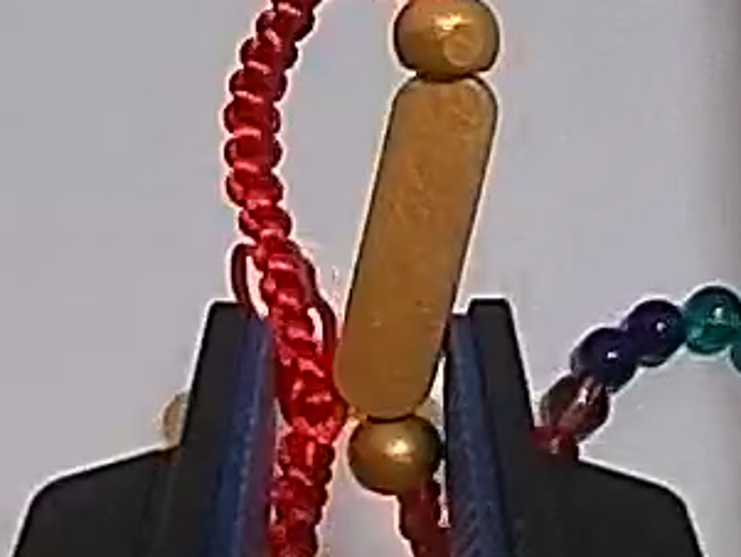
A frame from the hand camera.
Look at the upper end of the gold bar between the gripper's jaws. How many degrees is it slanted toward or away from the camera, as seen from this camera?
toward by 6°
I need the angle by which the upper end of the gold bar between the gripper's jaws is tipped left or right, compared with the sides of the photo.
right by 11°
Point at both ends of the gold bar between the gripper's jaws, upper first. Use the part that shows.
(446, 73) and (377, 418)
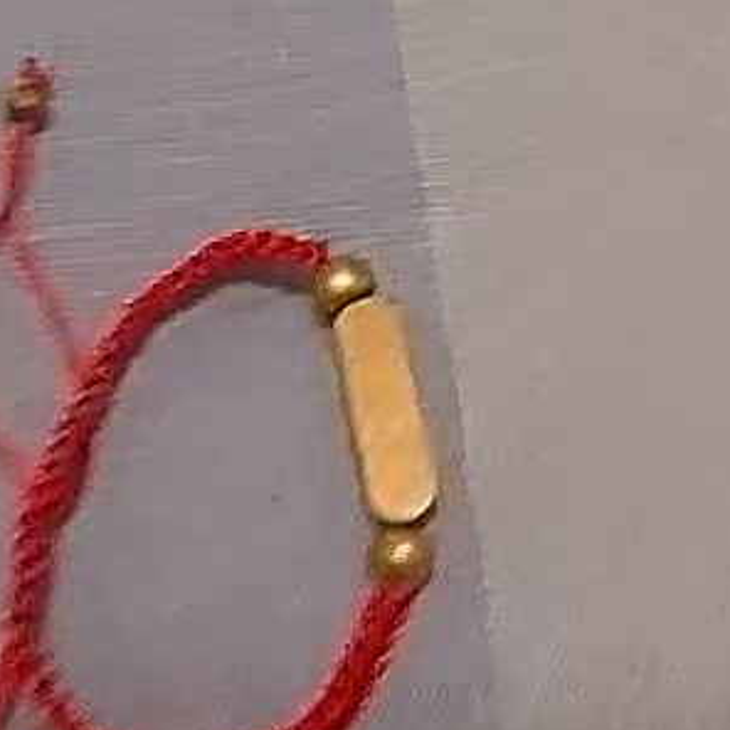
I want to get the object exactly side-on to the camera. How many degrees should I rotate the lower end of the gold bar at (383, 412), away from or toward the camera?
turn it away from the camera by 18°
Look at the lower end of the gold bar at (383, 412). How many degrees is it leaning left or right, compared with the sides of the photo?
right by 13°
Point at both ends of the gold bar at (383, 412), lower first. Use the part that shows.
(409, 529) and (357, 294)
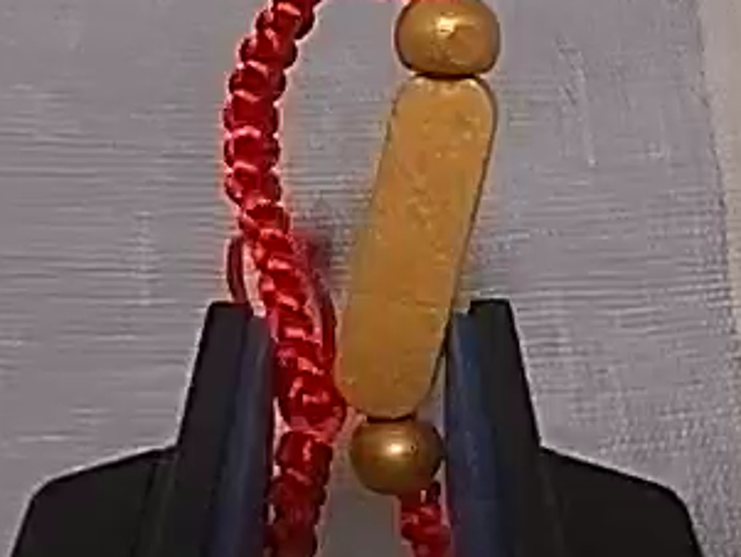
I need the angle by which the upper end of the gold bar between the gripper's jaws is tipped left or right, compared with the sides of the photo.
right by 15°
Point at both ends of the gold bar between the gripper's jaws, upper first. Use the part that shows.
(460, 76) and (366, 414)
